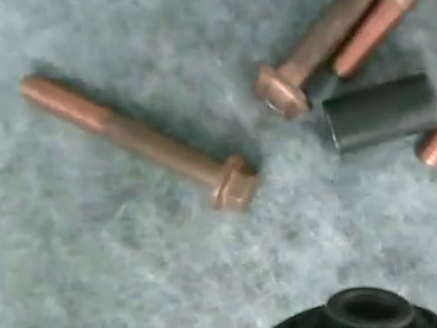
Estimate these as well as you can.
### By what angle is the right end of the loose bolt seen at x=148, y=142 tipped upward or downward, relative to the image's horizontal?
downward by 26°

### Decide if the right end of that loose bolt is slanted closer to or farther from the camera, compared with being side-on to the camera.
closer to the camera

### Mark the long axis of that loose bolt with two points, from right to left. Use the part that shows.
x=254, y=194 and x=22, y=80

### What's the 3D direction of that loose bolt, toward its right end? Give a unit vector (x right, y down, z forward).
x=0.87, y=0.44, z=-0.23

